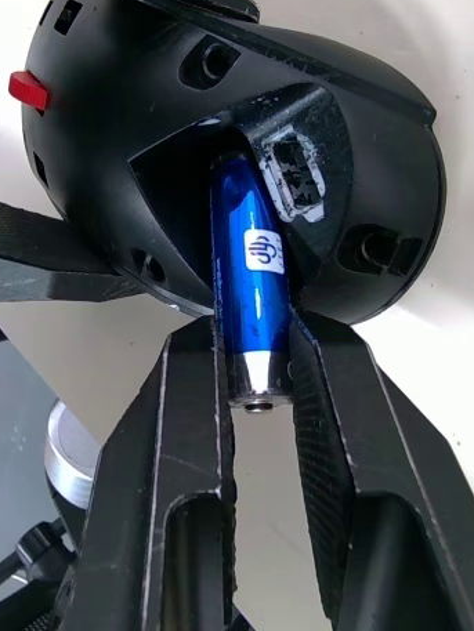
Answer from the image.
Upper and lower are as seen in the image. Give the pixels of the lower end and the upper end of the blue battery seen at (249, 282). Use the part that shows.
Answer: (261, 411) and (236, 153)
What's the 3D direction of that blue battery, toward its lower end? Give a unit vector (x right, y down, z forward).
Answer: x=0.08, y=0.97, z=-0.22
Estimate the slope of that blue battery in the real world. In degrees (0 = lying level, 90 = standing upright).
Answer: 22 degrees
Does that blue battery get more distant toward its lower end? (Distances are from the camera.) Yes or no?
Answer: no
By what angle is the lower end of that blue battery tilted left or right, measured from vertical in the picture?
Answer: 6 degrees right
